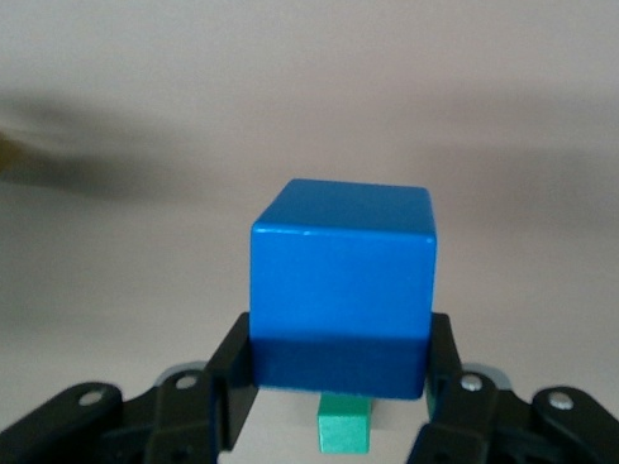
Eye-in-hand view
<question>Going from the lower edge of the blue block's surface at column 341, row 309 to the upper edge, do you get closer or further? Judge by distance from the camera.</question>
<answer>Closer.</answer>
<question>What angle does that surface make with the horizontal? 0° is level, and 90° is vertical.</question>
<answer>9°.</answer>
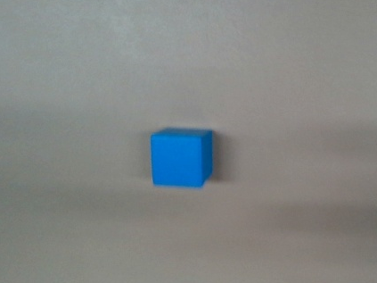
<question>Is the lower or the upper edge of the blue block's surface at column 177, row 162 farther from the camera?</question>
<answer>Lower.</answer>
